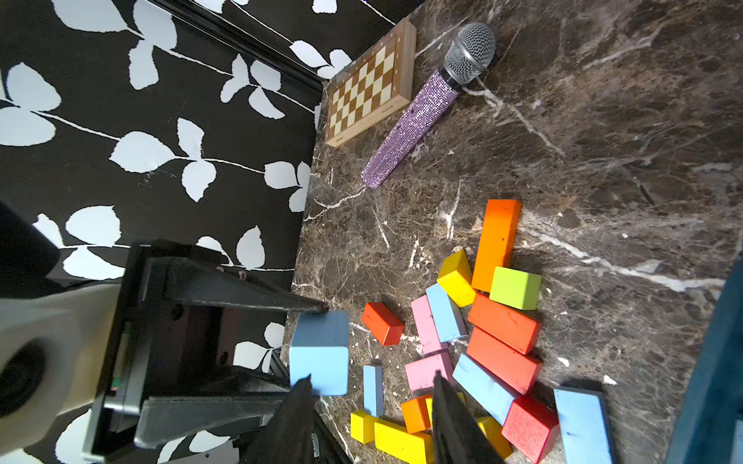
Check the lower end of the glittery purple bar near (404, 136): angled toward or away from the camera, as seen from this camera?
away from the camera
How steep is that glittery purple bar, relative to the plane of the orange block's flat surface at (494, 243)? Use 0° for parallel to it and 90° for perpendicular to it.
3°
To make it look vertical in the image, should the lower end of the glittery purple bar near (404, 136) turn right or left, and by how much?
turn it 39° right
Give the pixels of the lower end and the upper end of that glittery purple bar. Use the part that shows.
(366, 184) and (448, 81)
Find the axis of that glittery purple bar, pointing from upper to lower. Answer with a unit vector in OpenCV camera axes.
(-0.55, 0.51, 0.66)
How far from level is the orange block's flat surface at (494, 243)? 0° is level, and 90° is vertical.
0°
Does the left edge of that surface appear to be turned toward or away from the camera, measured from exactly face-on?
away from the camera
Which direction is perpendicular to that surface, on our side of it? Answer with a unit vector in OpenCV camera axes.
(-0.78, -0.17, -0.60)
